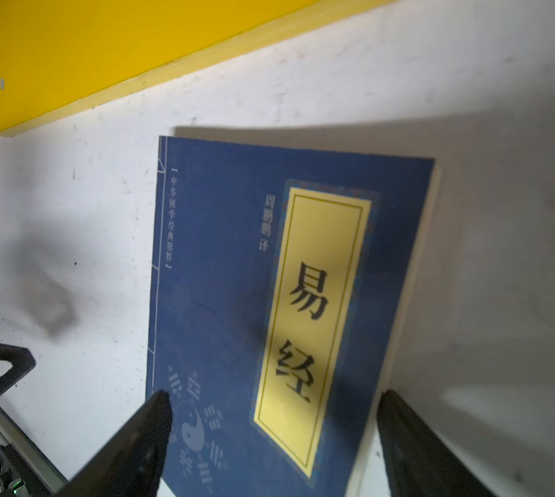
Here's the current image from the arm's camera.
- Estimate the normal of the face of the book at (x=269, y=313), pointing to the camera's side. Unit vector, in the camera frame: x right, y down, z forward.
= [-0.56, 0.11, -0.82]
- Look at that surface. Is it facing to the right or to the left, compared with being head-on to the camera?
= left
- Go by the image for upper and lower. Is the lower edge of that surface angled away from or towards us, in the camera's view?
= away
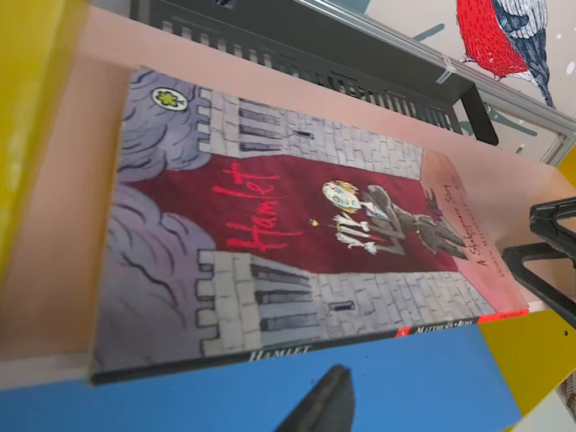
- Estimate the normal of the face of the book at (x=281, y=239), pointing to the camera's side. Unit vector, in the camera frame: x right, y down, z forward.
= [0.39, -0.64, -0.67]
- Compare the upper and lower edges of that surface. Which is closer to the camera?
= lower
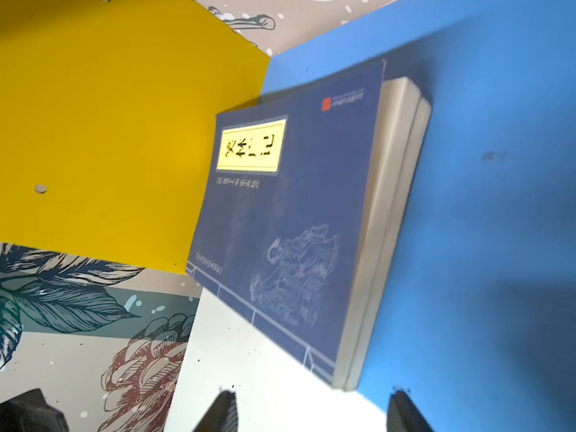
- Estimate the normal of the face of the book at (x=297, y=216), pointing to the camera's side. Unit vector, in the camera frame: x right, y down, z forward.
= [-0.81, -0.17, -0.56]
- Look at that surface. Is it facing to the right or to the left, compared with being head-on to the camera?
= left
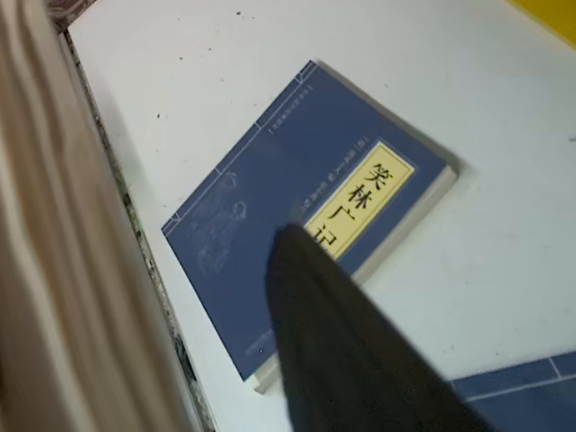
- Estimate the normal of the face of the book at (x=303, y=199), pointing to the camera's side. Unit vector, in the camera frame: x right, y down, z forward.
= [-0.43, -0.37, -0.83]
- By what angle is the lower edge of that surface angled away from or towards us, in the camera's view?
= 25° towards
